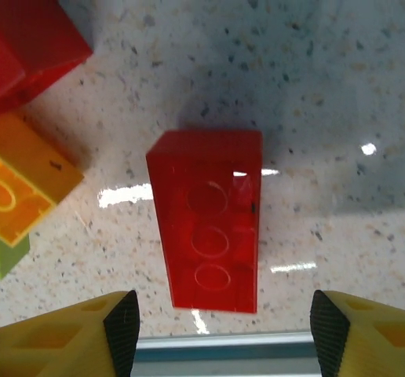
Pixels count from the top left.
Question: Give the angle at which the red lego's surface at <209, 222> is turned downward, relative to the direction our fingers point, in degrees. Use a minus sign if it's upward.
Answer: 4

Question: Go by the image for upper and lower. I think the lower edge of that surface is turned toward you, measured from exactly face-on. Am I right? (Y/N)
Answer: N

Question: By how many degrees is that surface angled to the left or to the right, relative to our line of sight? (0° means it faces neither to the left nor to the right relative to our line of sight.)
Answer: 10 deg left

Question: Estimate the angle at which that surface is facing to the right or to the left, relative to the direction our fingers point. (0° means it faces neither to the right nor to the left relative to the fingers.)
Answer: 7 deg left

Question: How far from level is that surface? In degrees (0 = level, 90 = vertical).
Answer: 1 deg

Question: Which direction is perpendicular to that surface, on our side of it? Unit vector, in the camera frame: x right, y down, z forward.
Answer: x=-0.17, y=0.50, z=-0.85

